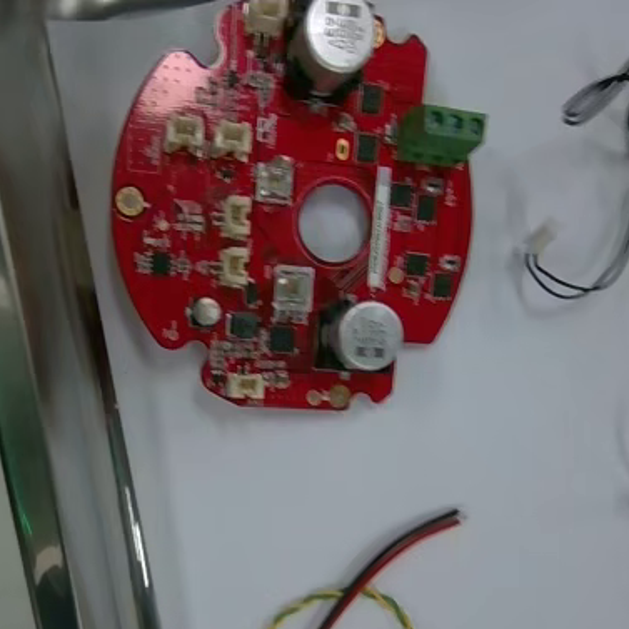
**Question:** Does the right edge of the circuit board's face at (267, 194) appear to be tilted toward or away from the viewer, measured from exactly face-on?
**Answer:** away from the viewer

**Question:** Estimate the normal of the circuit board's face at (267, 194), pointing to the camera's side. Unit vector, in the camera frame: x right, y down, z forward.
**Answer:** x=0.29, y=-0.05, z=-0.96

